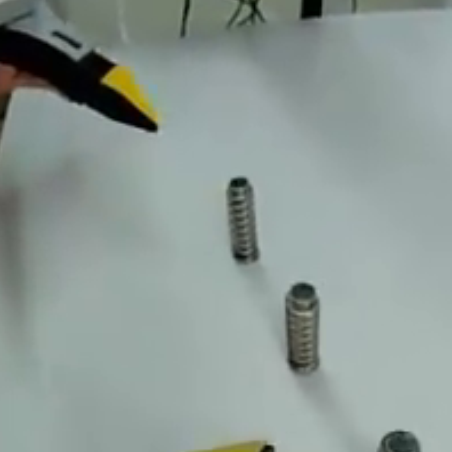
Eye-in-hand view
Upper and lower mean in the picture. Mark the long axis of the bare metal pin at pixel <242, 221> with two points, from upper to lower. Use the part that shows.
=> <238, 178> and <246, 263>
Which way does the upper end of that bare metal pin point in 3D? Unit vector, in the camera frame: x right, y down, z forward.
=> x=-0.10, y=-0.75, z=-0.66
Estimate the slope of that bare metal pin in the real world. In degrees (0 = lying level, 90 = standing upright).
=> 90°.
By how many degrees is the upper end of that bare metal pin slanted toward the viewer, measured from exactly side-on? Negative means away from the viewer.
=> 41
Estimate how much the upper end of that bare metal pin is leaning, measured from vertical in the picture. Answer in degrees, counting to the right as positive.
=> -5
